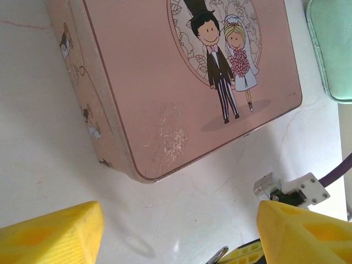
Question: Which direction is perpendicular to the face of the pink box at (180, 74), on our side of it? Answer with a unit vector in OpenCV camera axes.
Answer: (0.58, -0.02, -0.82)

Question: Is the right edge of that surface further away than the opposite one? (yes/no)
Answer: Yes.

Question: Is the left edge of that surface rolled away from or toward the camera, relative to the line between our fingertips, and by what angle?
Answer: Toward by 37 degrees.

